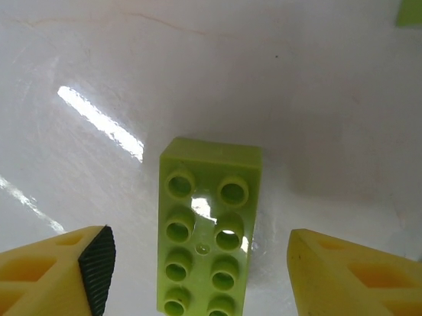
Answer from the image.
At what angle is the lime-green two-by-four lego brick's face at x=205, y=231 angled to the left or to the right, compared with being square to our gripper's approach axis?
to the left by 9 degrees
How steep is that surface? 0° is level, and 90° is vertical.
1 degree
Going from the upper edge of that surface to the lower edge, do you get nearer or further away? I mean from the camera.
further away
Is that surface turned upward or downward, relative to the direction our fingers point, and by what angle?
upward by 9 degrees
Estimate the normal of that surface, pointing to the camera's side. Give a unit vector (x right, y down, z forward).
x=-0.11, y=0.37, z=-0.92
